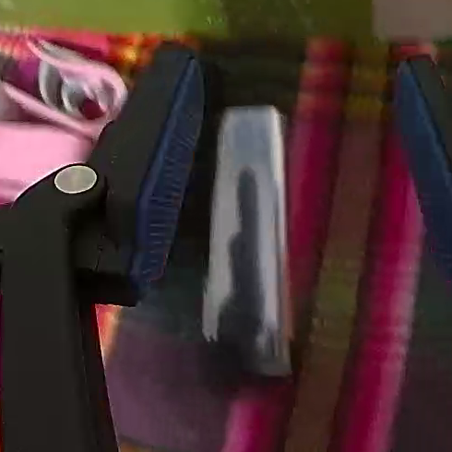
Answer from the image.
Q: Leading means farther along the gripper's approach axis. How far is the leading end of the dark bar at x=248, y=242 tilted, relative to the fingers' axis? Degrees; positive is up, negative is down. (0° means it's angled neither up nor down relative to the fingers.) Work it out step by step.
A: Ends: upper x=253, y=105; lower x=244, y=378
Axis, lower to upper (right, down, forward): [0.06, -0.99, 0.16]
Fingers: [0.10, -0.71, 0.70]
Result: 36
